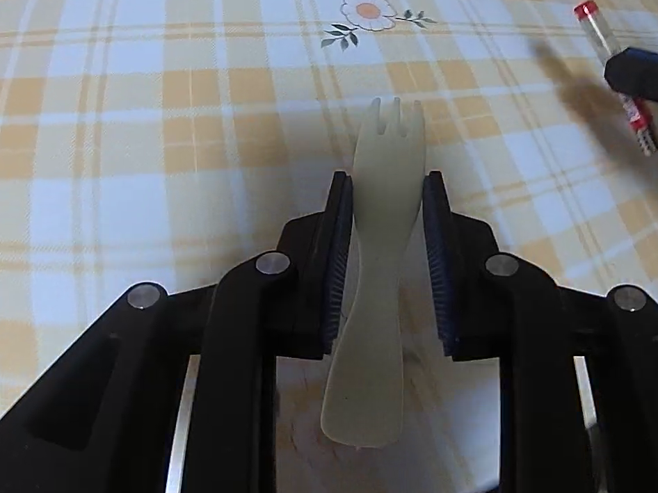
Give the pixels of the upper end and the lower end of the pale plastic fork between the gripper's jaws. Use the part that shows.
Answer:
column 394, row 98 and column 358, row 447
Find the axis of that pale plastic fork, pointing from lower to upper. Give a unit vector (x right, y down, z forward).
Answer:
x=0.14, y=-0.97, z=0.18
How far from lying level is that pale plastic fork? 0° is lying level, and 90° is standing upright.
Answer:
8 degrees
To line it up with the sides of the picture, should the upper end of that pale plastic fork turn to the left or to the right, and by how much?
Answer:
Turn it left by 6 degrees
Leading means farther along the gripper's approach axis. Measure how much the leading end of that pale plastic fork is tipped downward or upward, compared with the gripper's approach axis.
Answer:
Up by 40 degrees
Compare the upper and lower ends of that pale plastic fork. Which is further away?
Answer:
Upper
